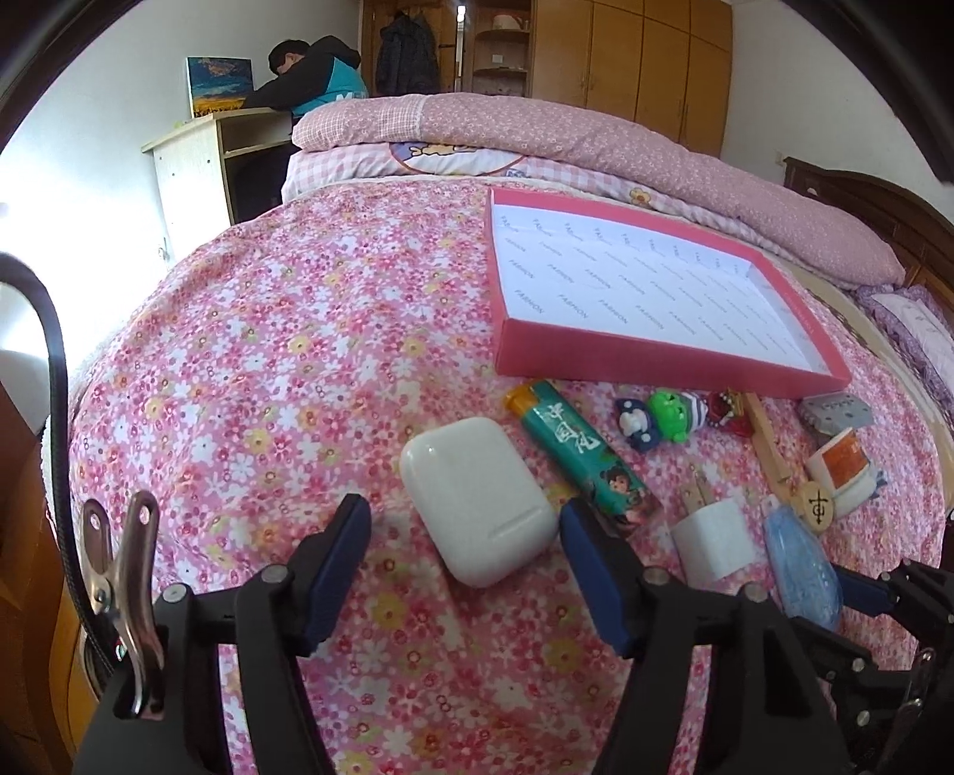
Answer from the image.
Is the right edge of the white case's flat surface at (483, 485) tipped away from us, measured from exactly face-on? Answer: yes
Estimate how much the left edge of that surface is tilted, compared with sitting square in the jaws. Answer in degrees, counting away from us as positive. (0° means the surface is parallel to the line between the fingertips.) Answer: -6
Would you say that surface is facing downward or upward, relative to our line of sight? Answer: up
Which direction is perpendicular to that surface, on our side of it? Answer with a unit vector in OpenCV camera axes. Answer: [0.15, -0.59, -0.79]
